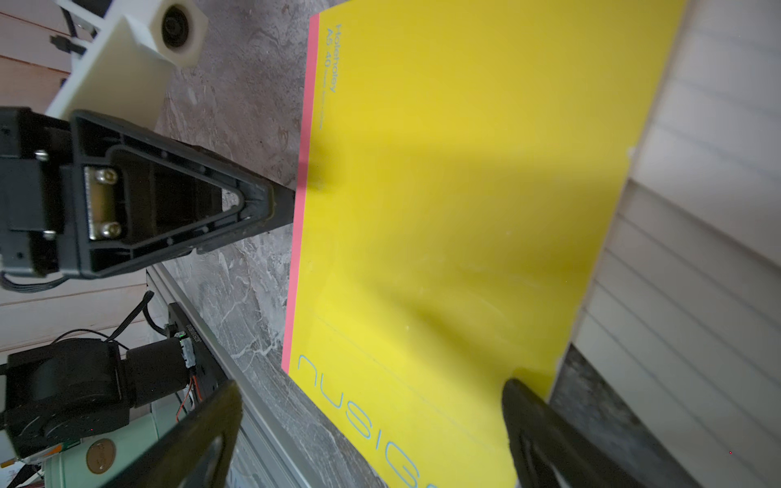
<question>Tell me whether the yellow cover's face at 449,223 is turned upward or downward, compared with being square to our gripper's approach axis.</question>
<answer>upward</answer>
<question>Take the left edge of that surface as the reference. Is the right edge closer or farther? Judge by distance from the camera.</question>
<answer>closer</answer>
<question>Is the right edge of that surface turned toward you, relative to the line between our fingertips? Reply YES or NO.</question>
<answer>YES</answer>
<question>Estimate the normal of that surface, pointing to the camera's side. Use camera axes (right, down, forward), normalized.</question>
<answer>[-0.61, 0.11, -0.78]</answer>
